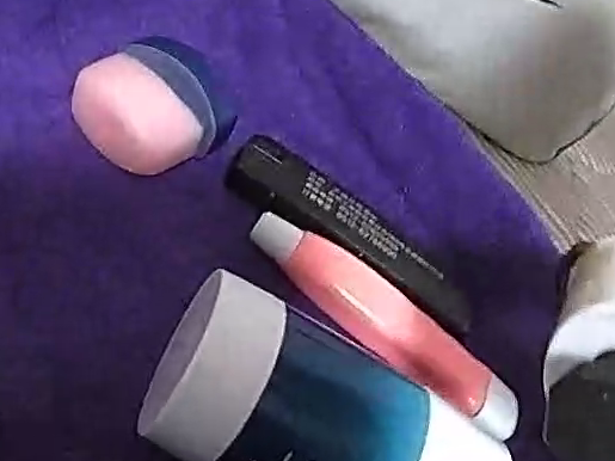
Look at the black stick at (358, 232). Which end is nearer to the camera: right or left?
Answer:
Left
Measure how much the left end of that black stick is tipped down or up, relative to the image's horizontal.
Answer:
Up by 36 degrees
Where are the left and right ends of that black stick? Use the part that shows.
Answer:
(237, 149) and (472, 322)
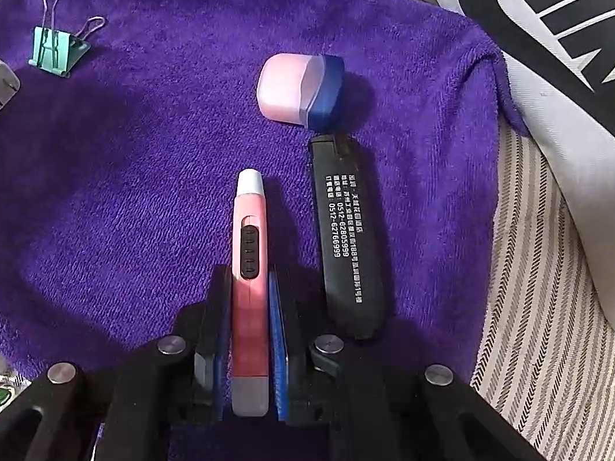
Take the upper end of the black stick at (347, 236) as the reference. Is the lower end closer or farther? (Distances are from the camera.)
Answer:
Closer
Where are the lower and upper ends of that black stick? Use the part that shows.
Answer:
(360, 340) and (329, 133)
